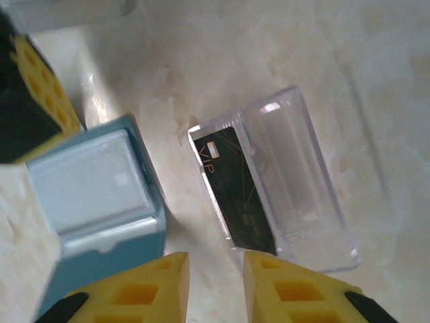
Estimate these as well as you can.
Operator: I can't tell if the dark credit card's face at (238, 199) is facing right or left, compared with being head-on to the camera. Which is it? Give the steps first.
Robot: Normal (right, down, forward): [-0.60, 0.34, -0.73]
Result: left
